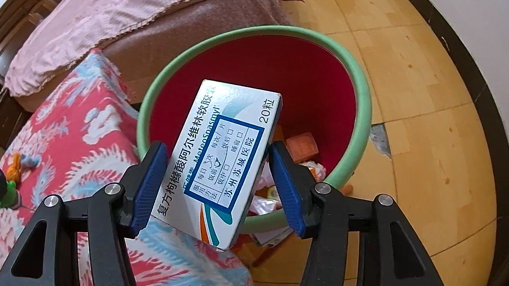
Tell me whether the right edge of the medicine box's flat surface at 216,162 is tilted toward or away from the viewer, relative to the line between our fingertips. Toward the viewer.
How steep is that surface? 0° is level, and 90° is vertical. 12 degrees.
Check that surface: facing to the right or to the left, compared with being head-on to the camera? To the left.
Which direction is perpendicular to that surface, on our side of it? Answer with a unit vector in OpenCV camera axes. x=-0.14, y=-0.23, z=-0.96
